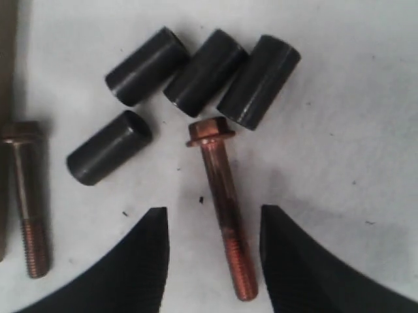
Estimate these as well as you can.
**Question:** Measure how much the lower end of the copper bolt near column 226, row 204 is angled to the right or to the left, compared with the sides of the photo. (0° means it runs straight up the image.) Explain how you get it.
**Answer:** Ends: lower column 249, row 300; upper column 206, row 119
Result: 13 degrees to the right

